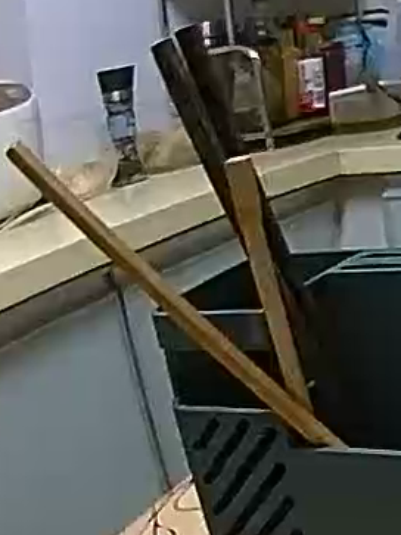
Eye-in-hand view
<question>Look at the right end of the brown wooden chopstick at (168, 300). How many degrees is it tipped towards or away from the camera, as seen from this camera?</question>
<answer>3° away</answer>
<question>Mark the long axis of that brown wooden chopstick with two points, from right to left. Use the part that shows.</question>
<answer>(335, 451) and (11, 144)</answer>
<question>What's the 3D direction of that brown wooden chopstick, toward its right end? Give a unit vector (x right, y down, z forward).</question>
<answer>[0.73, 0.68, 0.06]</answer>
